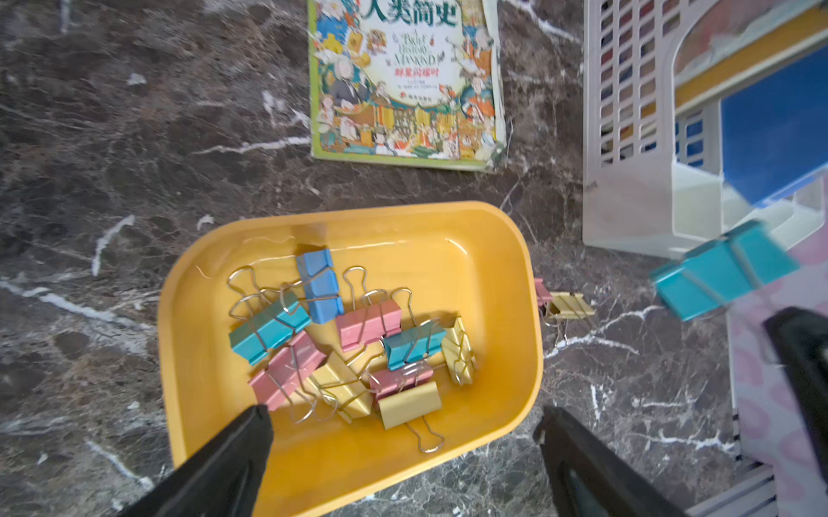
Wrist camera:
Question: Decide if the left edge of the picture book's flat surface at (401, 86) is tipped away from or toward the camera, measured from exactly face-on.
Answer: Toward.

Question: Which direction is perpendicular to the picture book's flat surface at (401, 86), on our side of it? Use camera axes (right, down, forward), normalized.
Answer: [0.31, -0.07, -0.95]

